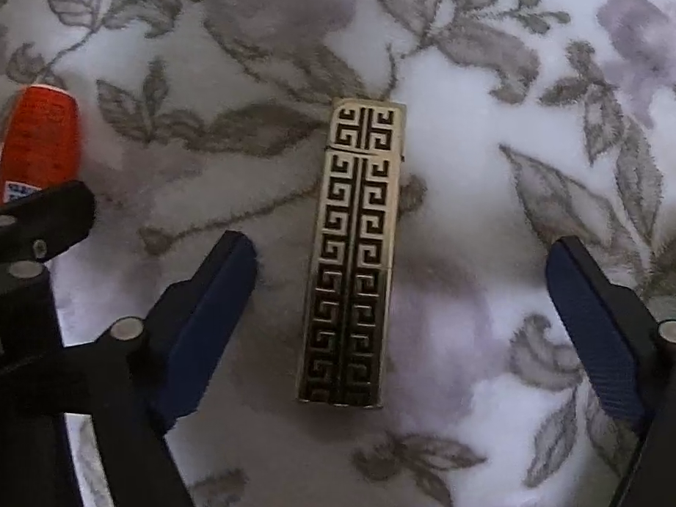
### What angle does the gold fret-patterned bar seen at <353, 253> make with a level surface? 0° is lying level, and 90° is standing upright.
1 degree.

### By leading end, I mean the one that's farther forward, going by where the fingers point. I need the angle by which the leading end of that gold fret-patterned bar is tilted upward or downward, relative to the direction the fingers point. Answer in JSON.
{"direction": "up", "degrees": 51}

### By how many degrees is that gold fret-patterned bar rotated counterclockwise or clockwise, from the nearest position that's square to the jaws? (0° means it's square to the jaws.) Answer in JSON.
{"direction": "CW", "degrees": 5}

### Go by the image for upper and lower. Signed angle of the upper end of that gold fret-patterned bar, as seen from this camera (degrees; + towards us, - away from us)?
-7

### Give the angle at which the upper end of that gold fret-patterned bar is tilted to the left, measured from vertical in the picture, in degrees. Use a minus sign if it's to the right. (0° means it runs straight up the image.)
-5

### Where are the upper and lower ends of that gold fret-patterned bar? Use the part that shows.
<368, 100> and <342, 405>

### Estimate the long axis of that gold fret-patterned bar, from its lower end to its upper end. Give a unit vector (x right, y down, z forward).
[0.10, -0.99, 0.11]

